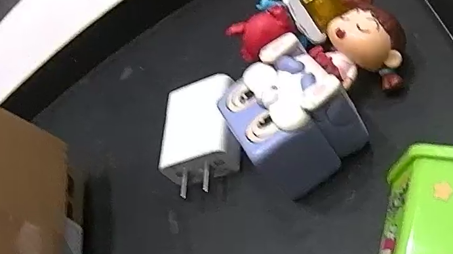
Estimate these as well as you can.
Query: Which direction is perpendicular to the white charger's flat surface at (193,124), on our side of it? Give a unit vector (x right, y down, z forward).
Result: x=-0.51, y=-0.51, z=-0.69
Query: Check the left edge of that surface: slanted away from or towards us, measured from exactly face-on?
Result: away
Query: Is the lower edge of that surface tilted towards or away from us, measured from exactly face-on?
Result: towards
